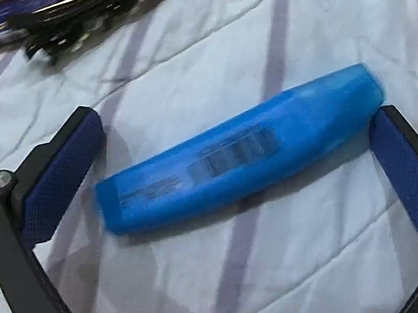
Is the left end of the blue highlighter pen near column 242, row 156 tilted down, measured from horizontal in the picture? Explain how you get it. Ends: left column 101, row 216; right column 375, row 78
Result: yes
